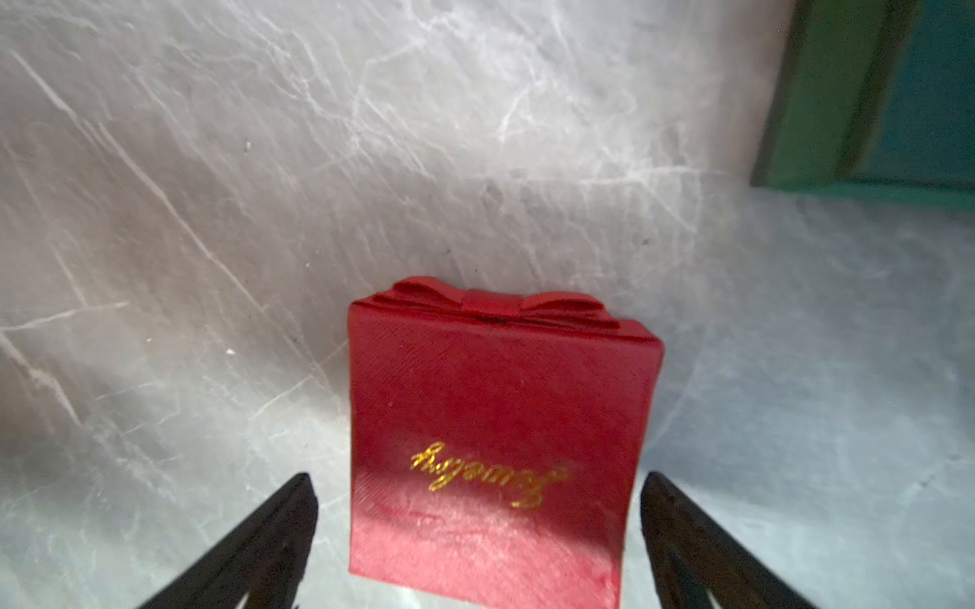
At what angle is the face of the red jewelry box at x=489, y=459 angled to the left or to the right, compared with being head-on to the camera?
8 deg left

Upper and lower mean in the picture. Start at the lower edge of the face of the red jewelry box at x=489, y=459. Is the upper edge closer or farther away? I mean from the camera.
Closer

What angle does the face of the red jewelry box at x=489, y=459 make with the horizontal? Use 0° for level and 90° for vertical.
1 deg

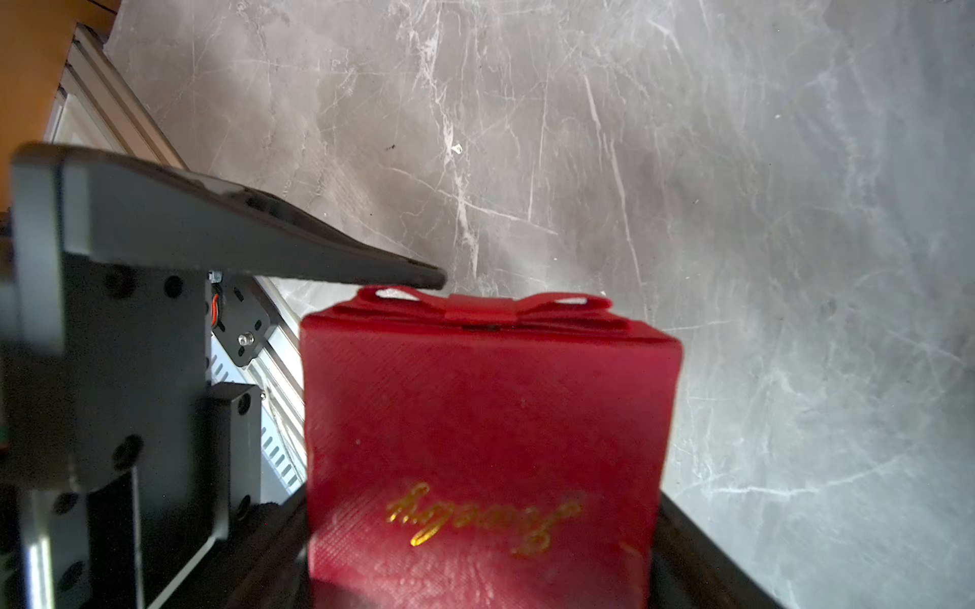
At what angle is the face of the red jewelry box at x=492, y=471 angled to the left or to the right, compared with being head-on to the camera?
0 deg

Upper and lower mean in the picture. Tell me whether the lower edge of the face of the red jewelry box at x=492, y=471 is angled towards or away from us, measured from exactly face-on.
Away

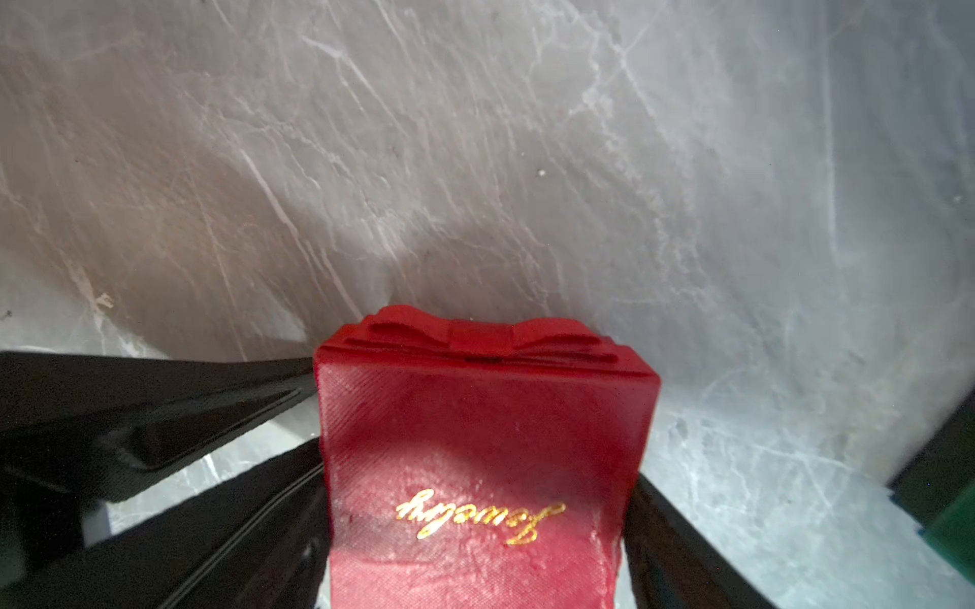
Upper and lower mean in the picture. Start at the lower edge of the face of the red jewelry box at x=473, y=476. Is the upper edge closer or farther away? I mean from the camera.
Closer

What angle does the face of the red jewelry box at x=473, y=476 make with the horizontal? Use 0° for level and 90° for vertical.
6 deg

